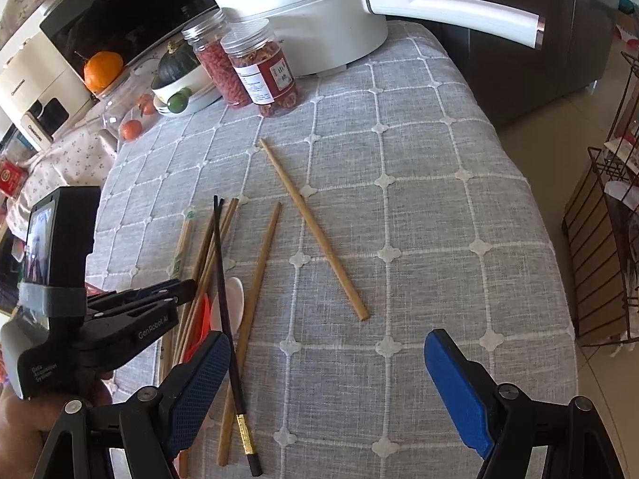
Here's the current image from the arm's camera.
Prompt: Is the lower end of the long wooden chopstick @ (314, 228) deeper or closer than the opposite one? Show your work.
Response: Ends: lower (367, 319); upper (261, 137)
Axis, upper to lower (right, down, forward): (0.42, 0.73, -0.54)
Result: Closer.

